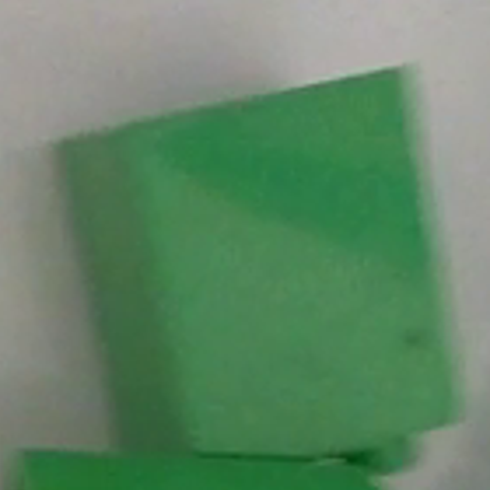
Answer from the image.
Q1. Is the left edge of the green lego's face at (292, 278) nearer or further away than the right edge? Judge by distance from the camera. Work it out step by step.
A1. Normal (right, down, forward): [0.32, 0.10, -0.94]
Result: nearer

